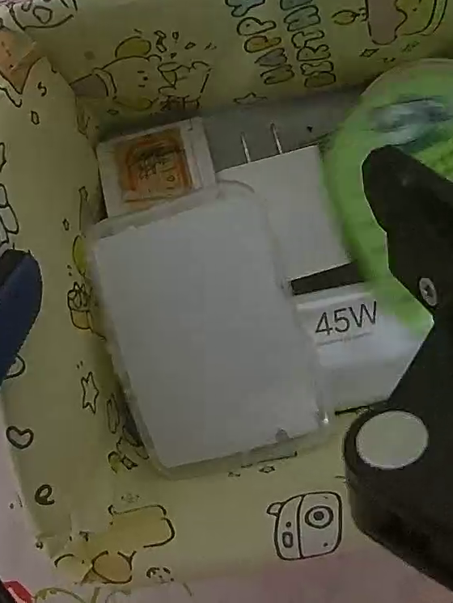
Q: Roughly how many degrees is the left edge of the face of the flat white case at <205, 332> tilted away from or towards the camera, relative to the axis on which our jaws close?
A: away from the camera by 4°
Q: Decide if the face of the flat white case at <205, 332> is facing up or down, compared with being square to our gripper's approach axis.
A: up
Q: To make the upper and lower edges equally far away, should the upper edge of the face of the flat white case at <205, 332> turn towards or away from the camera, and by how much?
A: turn it away from the camera by 6°
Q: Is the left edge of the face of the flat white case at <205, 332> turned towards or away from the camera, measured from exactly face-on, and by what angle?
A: away from the camera by 7°
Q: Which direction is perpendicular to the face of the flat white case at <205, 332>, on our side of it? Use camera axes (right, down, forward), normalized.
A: (-0.07, 0.04, -1.00)
